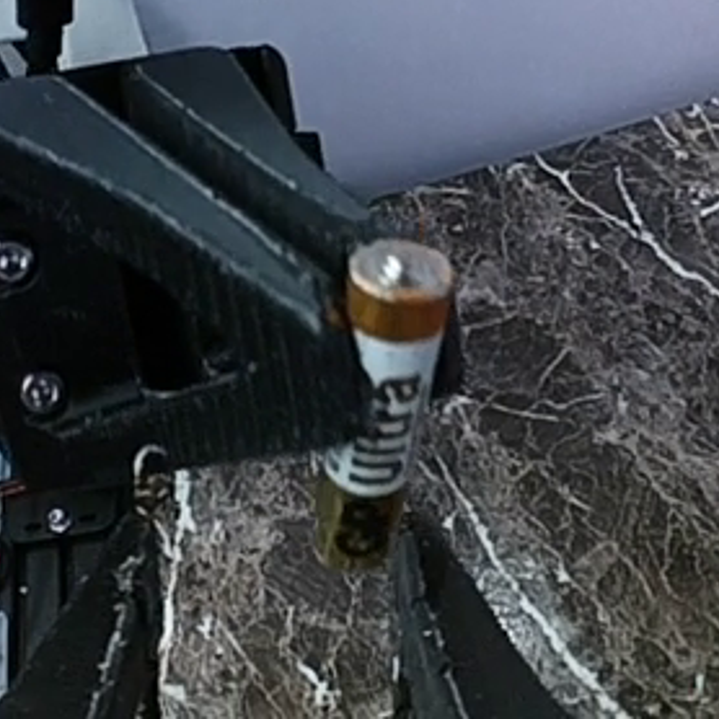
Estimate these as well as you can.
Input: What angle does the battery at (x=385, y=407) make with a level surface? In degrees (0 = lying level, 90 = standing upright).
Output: 73 degrees
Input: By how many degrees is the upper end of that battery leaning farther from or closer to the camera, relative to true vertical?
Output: farther by 7 degrees
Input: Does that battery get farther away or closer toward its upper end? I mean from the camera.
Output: closer
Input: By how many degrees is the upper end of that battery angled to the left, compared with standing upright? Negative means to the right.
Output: -16
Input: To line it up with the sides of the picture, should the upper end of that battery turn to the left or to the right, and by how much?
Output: turn it left by 12 degrees
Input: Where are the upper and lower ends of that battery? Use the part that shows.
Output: (x=418, y=242) and (x=348, y=571)
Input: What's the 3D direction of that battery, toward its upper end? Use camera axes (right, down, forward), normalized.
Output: x=0.13, y=-0.77, z=-0.62
